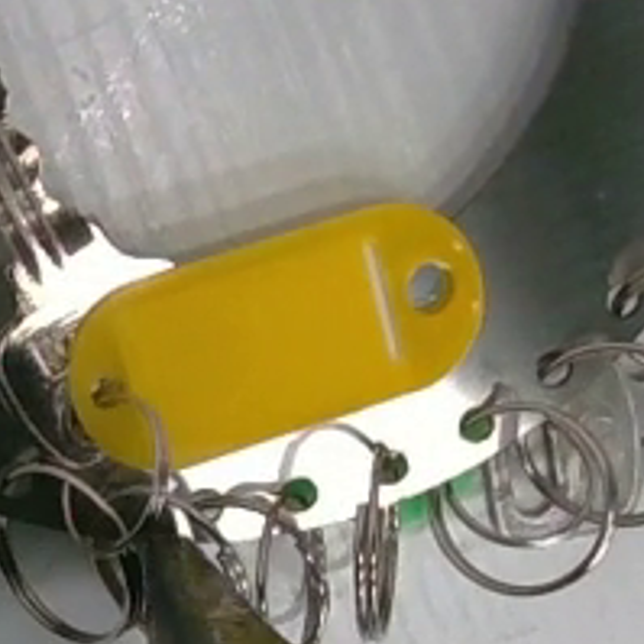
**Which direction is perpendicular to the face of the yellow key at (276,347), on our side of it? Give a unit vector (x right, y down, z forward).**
[0.30, 0.13, -0.94]

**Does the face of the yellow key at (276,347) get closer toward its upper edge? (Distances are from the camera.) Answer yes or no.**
yes

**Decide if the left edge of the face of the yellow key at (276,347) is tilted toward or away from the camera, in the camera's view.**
toward

